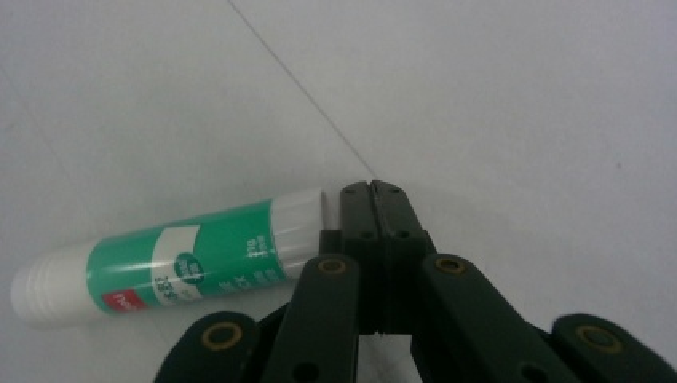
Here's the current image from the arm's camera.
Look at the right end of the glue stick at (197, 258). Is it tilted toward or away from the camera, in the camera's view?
Toward.
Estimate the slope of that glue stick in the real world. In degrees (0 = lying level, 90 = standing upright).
2°.
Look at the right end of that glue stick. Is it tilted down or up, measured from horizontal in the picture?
Up.
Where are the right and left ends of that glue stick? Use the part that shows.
(328, 224) and (12, 305)
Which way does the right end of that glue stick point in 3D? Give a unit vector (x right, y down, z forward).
(0.96, -0.26, -0.08)
